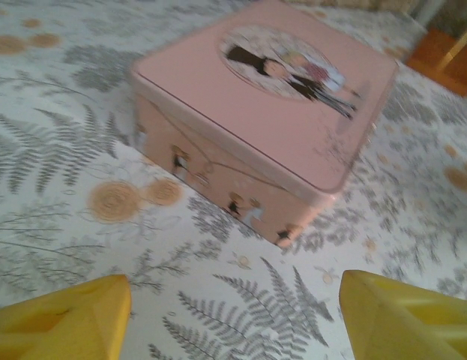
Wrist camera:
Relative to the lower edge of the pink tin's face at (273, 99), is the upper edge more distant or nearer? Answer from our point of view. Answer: More distant.
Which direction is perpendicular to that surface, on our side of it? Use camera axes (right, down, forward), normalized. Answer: x=0.24, y=-0.58, z=-0.78
